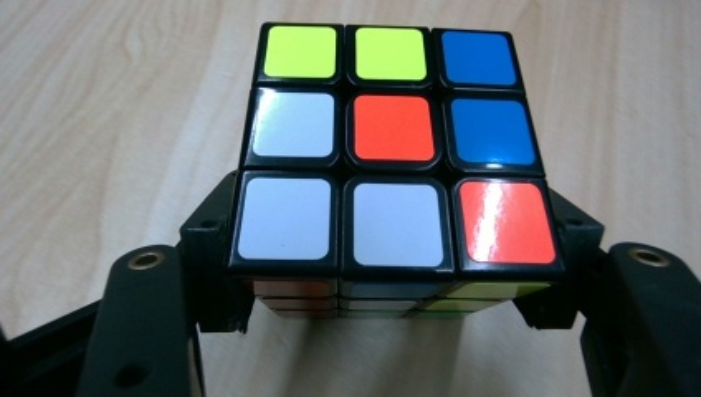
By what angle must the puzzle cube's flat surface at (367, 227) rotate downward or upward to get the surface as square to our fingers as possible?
turn it down by 41 deg
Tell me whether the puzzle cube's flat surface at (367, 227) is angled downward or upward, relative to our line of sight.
up
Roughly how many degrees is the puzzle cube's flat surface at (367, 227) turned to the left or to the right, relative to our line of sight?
right by 3 deg
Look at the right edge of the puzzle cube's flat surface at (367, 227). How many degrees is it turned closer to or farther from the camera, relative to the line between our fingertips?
0 deg
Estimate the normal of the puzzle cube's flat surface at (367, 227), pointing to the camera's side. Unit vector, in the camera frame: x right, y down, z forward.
x=0.01, y=-0.40, z=-0.92
